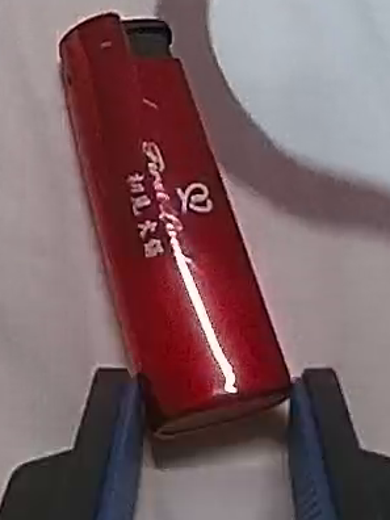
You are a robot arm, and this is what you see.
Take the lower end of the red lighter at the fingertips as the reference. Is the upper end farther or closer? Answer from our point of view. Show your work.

Ends: upper (99, 15); lower (224, 420)
Axis, lower to upper (right, down, forward): x=-0.28, y=-0.85, z=0.44
Result: farther

